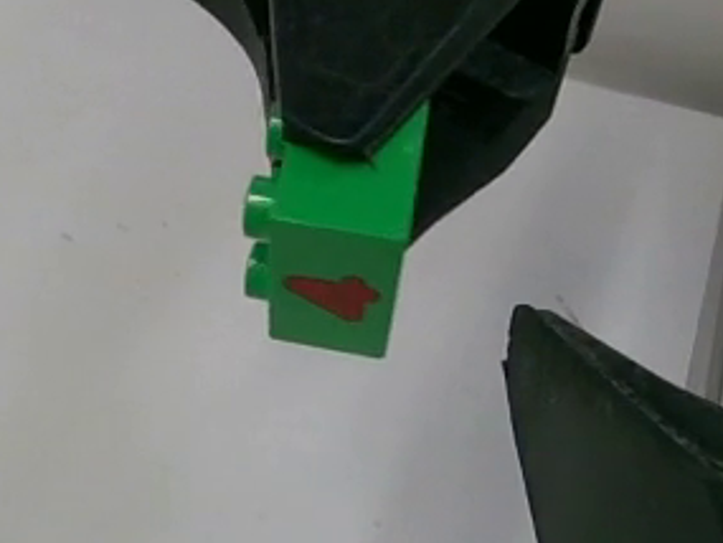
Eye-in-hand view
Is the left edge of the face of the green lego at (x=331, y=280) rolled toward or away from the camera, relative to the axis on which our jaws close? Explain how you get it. Normal (right, down, forward): [-0.13, 0.74, -0.66]
Line between the fingertips: [1.00, 0.00, 0.08]
Result: Away.
